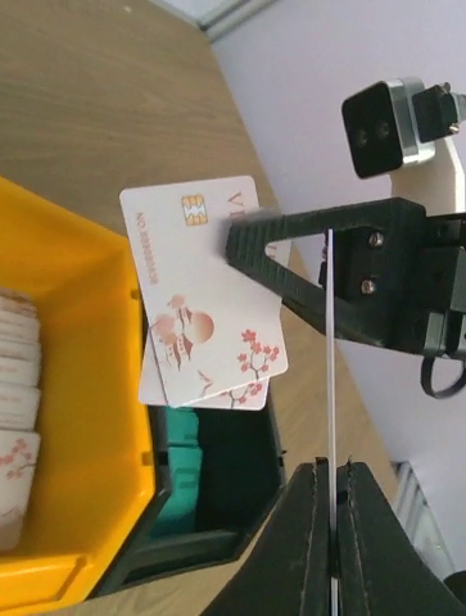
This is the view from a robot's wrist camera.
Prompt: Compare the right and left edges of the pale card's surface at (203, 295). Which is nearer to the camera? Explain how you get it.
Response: Normal (right, down, forward): [0.30, 0.07, -0.95]
Result: left

